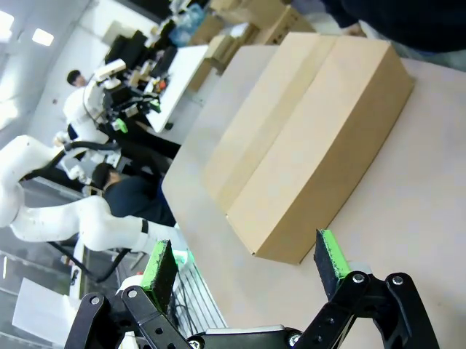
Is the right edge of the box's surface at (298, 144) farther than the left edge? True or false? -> False
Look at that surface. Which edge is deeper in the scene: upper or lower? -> Upper
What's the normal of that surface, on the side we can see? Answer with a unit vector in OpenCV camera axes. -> [-0.75, -0.35, -0.56]
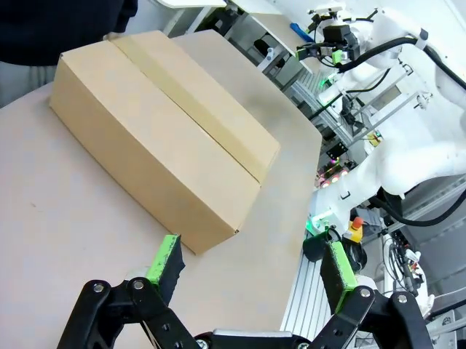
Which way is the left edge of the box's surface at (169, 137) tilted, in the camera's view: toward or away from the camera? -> Toward
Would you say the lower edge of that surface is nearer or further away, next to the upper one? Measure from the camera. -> Nearer
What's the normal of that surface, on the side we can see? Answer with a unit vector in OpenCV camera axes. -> [0.58, -0.50, -0.64]
